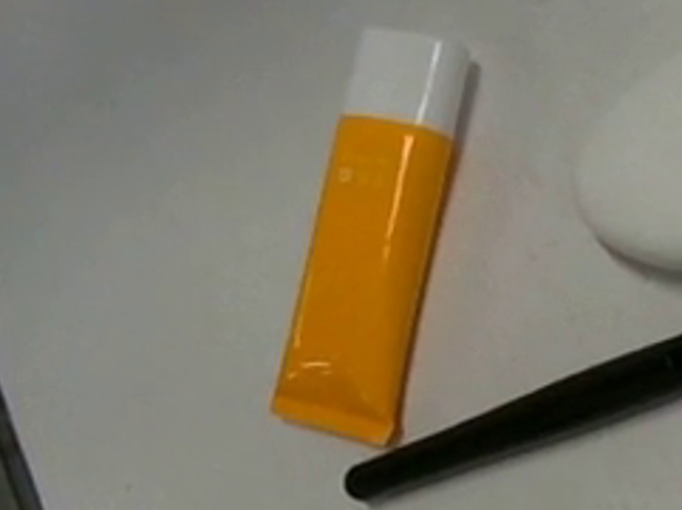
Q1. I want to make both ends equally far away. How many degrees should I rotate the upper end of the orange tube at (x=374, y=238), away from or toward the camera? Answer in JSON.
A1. {"turn": "toward", "degrees": 2}

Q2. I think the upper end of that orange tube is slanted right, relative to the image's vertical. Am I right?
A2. yes

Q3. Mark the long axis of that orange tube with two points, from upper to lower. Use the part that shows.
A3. (x=421, y=32) and (x=329, y=438)

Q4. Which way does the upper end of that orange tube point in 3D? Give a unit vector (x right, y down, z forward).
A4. [0.23, -0.97, 0.02]

